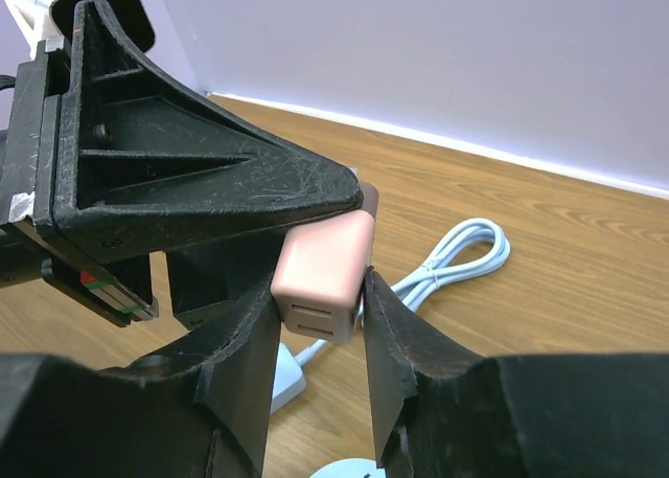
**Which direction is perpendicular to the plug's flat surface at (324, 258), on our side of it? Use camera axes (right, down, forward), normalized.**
x=-0.04, y=-0.41, z=-0.91

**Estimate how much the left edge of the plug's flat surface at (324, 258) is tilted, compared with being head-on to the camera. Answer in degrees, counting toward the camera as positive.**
-4

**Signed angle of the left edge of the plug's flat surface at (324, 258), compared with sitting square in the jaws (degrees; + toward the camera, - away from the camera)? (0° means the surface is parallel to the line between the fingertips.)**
-1

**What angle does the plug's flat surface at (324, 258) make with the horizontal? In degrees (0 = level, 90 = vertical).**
19°

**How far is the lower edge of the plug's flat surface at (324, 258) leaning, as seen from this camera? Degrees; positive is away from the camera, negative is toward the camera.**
-21

